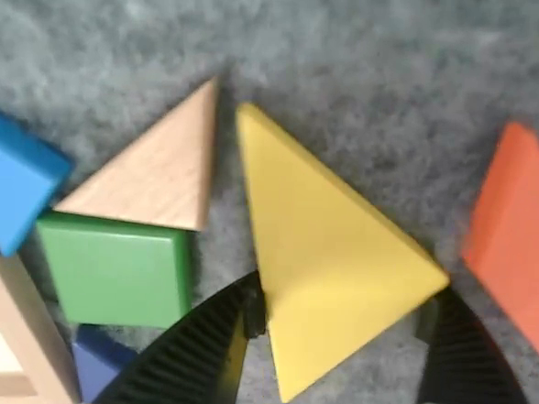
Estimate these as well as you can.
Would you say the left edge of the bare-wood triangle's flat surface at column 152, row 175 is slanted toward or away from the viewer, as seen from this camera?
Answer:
Away.
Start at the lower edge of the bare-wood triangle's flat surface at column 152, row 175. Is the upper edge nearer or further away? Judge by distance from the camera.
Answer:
Nearer.
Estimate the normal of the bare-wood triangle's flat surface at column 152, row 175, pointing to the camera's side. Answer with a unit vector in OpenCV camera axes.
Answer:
(-0.12, 0.47, -0.88)
